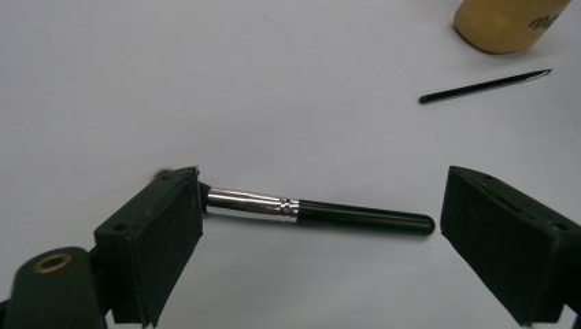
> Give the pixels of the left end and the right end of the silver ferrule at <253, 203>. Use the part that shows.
<208, 196> and <298, 210>
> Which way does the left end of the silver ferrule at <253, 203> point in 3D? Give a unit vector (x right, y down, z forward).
(-0.99, -0.15, -0.03)
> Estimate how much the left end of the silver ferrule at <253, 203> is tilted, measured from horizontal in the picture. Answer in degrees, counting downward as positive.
-9
